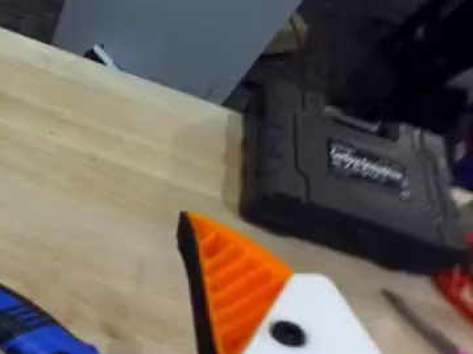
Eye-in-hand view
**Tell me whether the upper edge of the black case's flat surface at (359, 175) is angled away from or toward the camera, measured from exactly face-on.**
Away.

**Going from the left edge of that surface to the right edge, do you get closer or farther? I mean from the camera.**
Farther.

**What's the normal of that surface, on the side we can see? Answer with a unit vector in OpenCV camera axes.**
[0.48, -0.48, -0.73]

